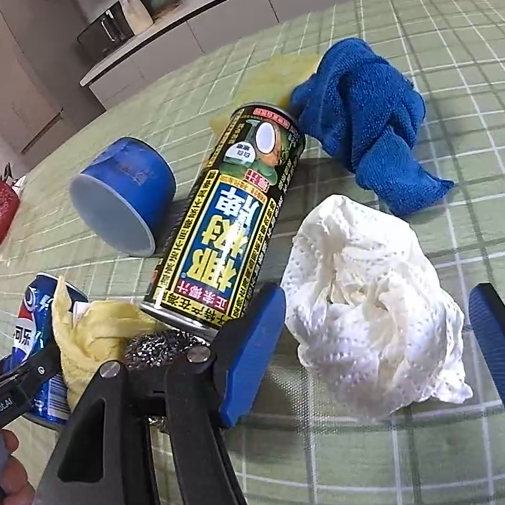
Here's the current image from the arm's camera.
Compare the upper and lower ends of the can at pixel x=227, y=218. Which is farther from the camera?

The upper end

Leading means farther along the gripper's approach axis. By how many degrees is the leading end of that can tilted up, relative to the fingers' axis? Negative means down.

41

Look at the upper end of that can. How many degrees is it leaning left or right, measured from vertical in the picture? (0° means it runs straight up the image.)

Right by 23 degrees

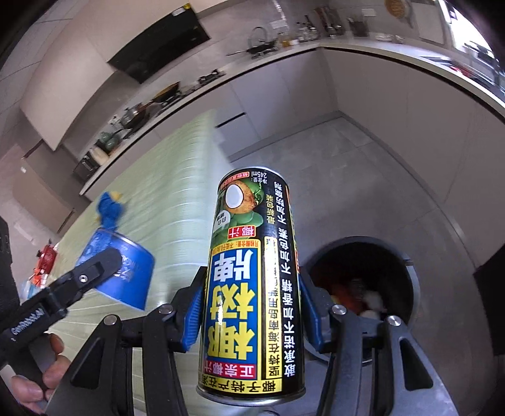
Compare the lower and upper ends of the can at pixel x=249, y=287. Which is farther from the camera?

The upper end

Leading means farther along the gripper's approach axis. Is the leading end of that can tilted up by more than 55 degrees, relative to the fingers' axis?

No

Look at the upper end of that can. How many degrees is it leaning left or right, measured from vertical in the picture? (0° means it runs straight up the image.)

0 degrees

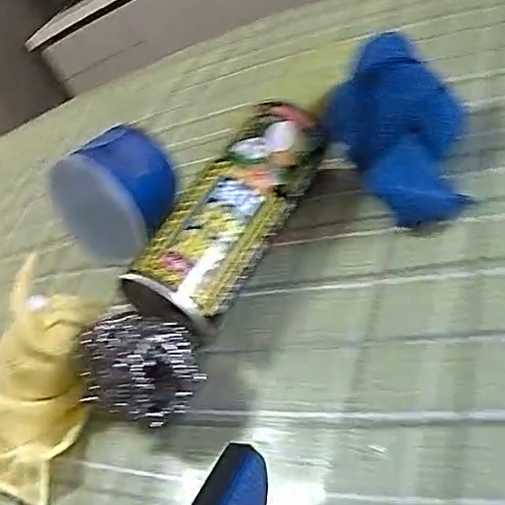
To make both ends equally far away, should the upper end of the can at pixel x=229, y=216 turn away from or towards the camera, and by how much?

Turn it towards the camera by 30 degrees

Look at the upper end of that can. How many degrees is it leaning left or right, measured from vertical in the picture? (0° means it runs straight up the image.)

Right by 36 degrees

